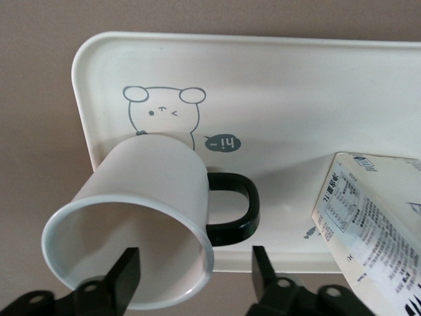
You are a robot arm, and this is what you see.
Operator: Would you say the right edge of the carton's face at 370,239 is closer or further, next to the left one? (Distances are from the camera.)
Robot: Closer.
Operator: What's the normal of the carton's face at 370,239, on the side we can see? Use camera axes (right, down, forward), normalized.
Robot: [-0.99, -0.06, -0.13]
